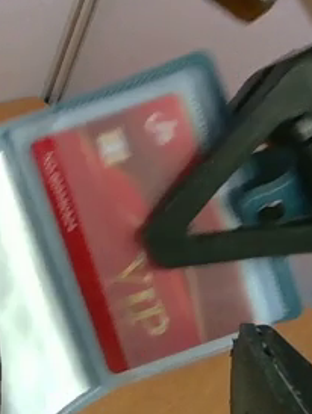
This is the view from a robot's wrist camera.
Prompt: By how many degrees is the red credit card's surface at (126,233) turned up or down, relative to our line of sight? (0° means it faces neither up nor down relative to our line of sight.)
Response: Down by 9 deg

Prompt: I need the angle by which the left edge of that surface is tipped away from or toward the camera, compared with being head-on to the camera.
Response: Toward by 2 deg

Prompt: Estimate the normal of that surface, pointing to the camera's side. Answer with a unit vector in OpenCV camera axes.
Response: [0.09, 0.12, -0.99]

